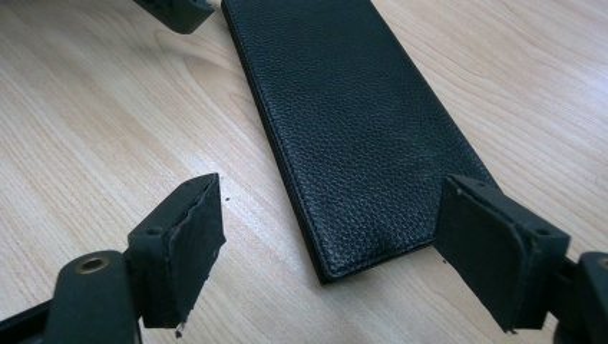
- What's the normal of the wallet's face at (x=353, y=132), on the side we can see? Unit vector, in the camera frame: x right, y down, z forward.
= x=0.12, y=-0.44, z=-0.89
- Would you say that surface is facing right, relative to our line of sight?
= Yep.
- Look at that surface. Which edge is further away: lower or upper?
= Upper.
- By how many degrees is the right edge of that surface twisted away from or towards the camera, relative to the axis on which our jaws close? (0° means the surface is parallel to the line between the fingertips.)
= Away by 6°.
